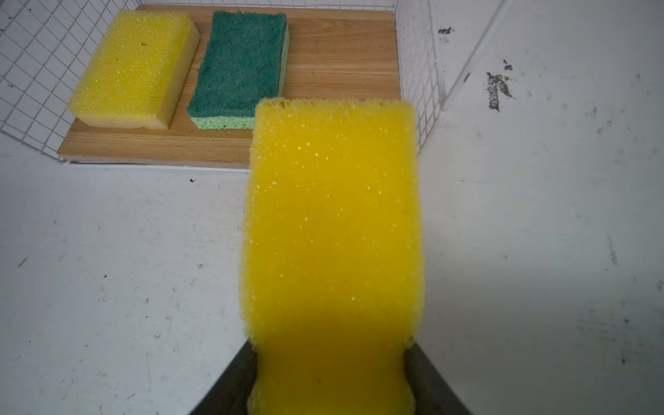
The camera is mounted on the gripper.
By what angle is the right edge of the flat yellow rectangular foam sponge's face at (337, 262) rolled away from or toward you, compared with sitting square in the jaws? Toward me by 1 deg
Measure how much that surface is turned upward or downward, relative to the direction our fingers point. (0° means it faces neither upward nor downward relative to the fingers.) Upward by 38 deg
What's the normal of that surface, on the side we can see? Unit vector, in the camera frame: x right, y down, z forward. x=-0.01, y=-0.19, z=-0.98
